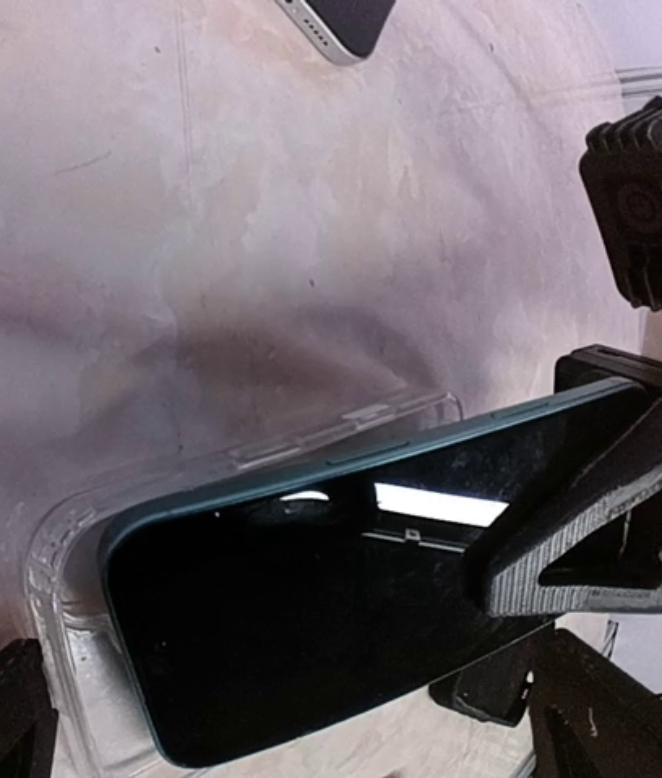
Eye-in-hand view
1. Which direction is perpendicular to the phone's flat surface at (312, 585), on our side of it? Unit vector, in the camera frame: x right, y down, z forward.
x=0.43, y=0.22, z=-0.87
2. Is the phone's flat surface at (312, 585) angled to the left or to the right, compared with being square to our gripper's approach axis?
right
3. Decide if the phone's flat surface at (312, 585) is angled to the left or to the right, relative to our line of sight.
right
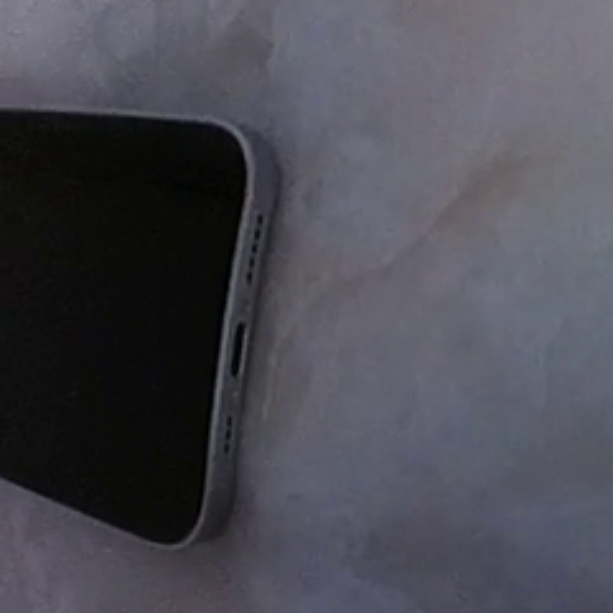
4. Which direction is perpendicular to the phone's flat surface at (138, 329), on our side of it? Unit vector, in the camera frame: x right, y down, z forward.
x=-0.58, y=-0.03, z=-0.82
